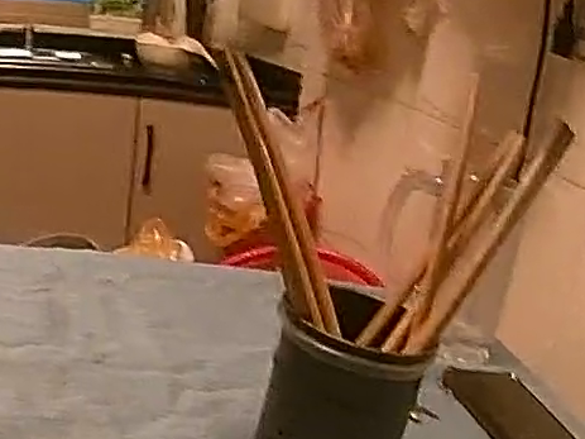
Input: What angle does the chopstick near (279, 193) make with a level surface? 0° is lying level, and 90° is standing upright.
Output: 58°
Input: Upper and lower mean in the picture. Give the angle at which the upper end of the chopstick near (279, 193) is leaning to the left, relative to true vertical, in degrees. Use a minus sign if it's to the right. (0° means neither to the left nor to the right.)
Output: 30
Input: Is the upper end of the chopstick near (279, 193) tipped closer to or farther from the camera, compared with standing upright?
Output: Farther from the camera
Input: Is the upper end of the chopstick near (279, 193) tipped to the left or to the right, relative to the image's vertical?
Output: To the left
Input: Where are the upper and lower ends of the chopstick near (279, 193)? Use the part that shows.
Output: (223, 49) and (325, 341)
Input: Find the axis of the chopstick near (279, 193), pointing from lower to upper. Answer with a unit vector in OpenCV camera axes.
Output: x=-0.30, y=-0.95, z=-0.01
